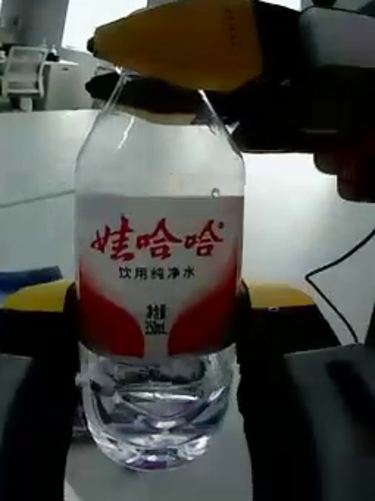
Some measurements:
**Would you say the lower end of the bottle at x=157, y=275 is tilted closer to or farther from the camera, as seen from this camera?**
farther from the camera

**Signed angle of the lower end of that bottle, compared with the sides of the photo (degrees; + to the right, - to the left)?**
-2

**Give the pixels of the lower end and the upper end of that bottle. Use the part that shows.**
x=151, y=469 and x=163, y=74

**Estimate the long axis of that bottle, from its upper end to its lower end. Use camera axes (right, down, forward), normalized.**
(-0.03, 0.99, 0.14)

